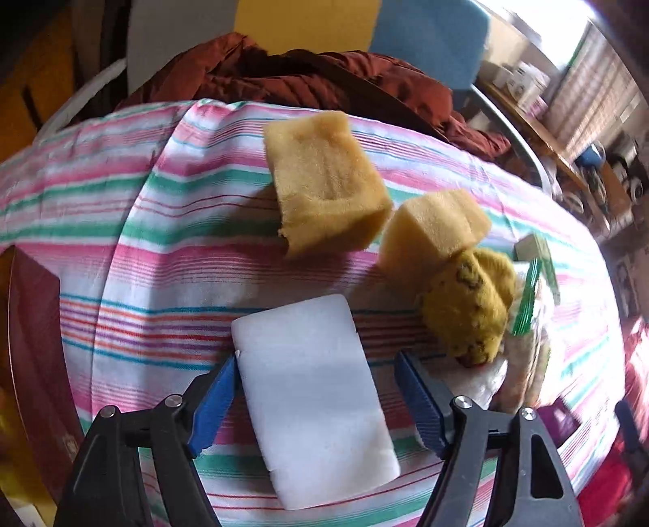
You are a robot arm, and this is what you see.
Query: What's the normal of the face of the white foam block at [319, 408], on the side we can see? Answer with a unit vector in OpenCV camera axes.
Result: x=0.10, y=-0.52, z=-0.85
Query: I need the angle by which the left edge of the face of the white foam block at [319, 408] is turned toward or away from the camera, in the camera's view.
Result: toward the camera by 5°
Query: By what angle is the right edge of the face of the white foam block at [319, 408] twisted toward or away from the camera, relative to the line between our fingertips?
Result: away from the camera by 4°
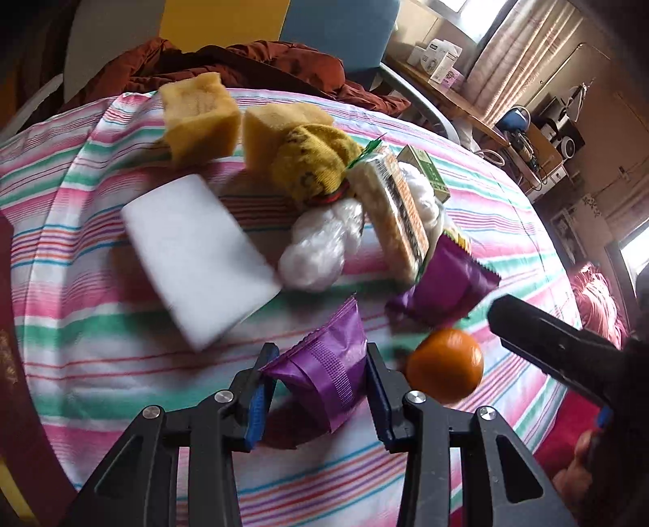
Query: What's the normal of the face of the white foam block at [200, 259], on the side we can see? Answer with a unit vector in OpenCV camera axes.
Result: x=0.39, y=-0.45, z=-0.80
